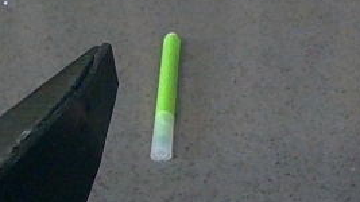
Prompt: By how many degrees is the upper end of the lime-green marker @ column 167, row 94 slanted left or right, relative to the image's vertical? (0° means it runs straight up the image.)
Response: Right by 6 deg.

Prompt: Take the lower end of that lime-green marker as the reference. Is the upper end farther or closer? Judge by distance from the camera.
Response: Farther.

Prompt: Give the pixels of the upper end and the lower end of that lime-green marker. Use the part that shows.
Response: column 173, row 33 and column 160, row 159

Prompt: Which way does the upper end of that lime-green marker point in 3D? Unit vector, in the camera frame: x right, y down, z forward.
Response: (0.04, -0.73, 0.68)

